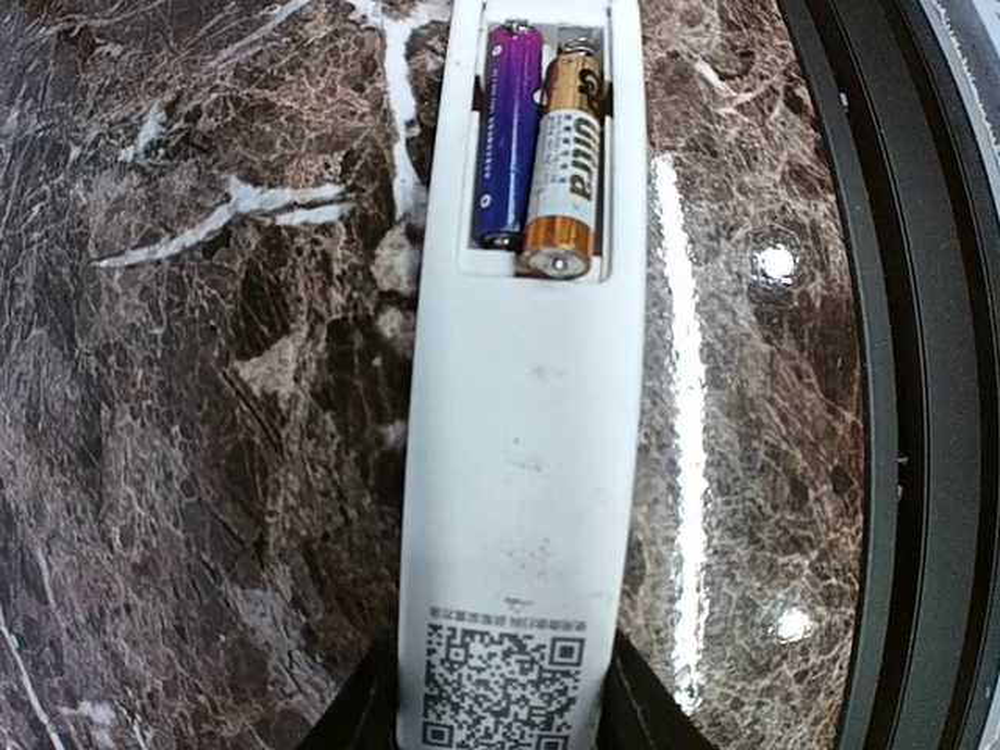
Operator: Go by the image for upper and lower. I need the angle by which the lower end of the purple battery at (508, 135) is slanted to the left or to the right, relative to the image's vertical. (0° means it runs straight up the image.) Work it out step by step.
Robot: Ends: lower (497, 248); upper (519, 22)
Result: left by 6 degrees
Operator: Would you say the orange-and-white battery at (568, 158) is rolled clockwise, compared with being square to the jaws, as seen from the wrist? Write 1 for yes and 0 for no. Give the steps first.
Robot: Ends: upper (578, 37); lower (556, 278)
Axis, lower to upper (right, down, forward): x=0.13, y=-0.97, z=0.19
Fingers: x=-0.02, y=-0.40, z=0.92
Result: 1
